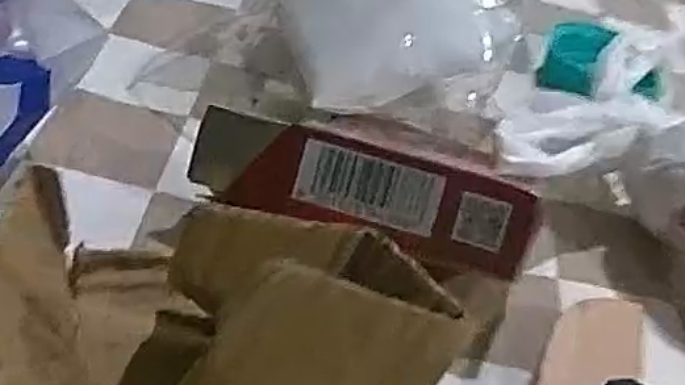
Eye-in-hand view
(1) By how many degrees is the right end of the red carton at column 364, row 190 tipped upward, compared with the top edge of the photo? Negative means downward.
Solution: -15
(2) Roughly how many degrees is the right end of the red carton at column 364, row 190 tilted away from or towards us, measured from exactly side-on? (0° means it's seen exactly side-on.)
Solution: towards by 7°
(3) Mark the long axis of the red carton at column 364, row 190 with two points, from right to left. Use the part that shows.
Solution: column 535, row 234 and column 194, row 145
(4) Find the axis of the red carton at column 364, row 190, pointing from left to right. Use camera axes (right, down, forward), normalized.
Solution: [0.96, 0.25, -0.14]
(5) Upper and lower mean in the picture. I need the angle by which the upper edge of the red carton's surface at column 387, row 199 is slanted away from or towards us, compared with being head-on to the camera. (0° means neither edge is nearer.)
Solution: towards by 5°
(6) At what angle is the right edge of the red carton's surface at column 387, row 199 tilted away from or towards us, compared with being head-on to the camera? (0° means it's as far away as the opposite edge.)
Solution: towards by 7°
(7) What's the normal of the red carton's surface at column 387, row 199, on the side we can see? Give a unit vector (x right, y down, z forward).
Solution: [-0.16, 0.08, -0.98]
